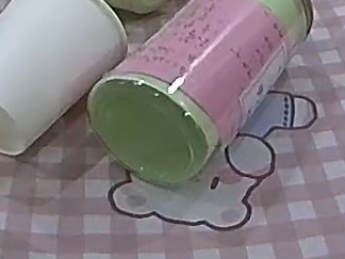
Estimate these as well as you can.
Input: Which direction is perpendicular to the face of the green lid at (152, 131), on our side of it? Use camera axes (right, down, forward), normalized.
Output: [-0.44, 0.57, -0.69]
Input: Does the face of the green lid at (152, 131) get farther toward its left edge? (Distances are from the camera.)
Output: Yes
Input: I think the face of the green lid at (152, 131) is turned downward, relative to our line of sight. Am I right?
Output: Yes
